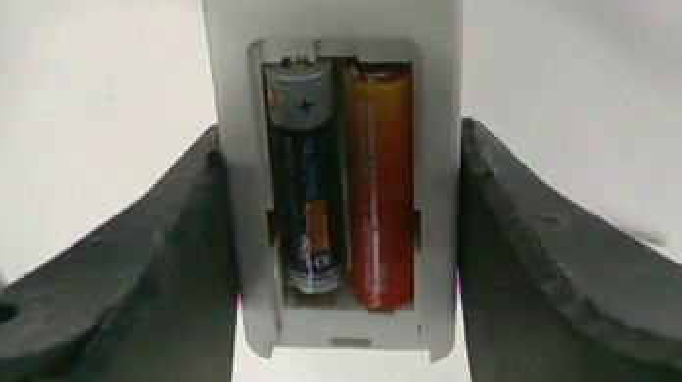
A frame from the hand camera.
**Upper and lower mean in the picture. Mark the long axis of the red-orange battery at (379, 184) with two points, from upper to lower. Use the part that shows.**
(374, 63) and (384, 310)

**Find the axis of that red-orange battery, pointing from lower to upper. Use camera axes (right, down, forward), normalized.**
x=-0.05, y=-0.79, z=-0.61

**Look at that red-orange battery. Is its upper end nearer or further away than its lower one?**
Nearer

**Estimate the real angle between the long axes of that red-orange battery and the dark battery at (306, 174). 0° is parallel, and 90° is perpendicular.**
1 degree

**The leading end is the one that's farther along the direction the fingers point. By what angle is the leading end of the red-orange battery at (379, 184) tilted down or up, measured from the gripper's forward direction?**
Up by 66 degrees

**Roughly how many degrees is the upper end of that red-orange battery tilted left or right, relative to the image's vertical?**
Left by 2 degrees

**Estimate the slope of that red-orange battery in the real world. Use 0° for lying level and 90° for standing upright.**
25 degrees

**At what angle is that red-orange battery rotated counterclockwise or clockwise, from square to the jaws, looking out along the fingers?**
Counterclockwise by 3 degrees

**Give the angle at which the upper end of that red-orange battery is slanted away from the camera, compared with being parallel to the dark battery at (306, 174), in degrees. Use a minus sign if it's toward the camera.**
0

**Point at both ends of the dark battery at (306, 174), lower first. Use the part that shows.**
(315, 292) and (298, 60)

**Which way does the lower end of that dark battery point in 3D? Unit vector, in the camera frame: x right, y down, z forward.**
x=0.04, y=0.79, z=0.61

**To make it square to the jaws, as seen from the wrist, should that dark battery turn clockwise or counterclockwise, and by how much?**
Turn it clockwise by 2 degrees

